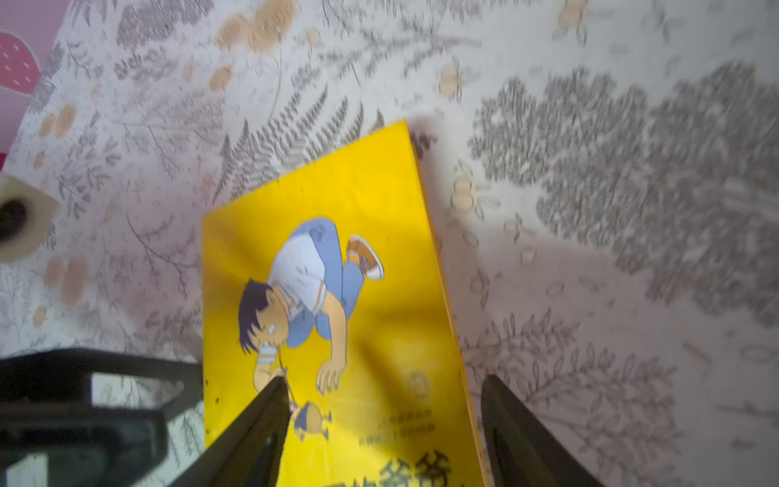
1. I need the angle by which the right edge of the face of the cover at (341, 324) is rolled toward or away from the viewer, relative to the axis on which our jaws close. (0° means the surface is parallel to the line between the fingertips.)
toward the viewer by 23°
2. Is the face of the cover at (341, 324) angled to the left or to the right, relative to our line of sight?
to the left
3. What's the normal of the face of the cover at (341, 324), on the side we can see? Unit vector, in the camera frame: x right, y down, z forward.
(-0.36, -0.11, -0.93)
